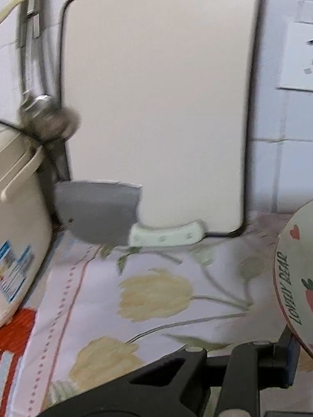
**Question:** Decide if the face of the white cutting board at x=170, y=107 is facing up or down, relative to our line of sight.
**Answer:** Down

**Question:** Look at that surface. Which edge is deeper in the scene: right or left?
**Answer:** Left

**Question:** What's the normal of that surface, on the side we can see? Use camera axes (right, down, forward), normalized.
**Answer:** (-0.29, 0.45, -0.85)

